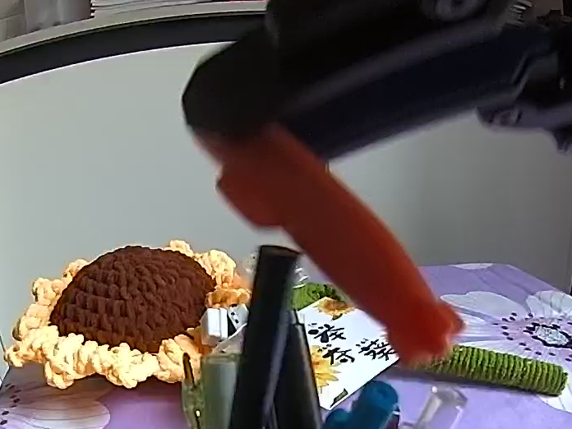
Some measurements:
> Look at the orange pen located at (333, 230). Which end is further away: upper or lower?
upper
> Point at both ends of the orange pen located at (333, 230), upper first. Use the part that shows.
(211, 118) and (445, 354)
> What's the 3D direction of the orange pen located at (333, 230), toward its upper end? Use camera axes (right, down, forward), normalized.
(-0.64, -0.66, 0.39)
